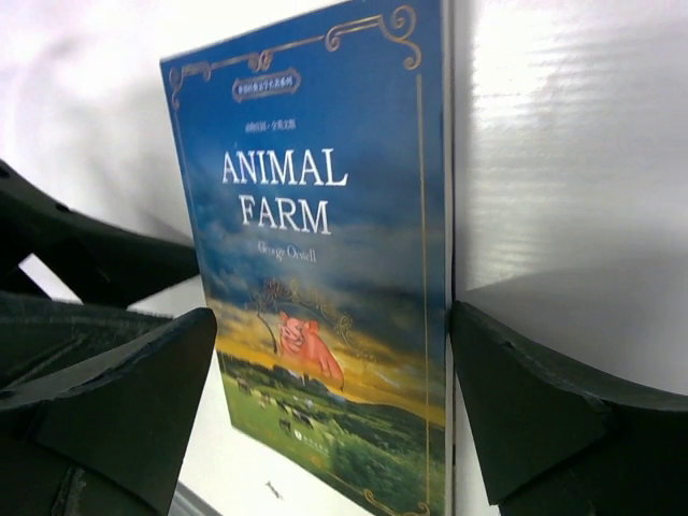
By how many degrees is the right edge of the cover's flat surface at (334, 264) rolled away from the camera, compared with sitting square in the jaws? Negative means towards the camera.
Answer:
-37
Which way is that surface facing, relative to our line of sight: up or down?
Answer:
down
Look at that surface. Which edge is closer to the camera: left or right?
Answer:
right
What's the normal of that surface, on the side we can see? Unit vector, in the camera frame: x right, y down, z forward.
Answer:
x=-0.61, y=0.29, z=-0.74
